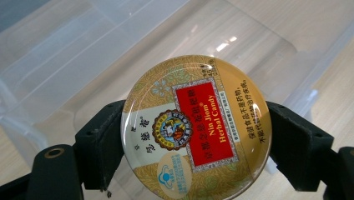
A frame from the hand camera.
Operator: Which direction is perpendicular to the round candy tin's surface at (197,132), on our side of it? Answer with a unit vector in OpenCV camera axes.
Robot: (0.01, -0.18, -0.98)
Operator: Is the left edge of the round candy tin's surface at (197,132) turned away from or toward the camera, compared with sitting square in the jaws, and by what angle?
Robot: 1° toward
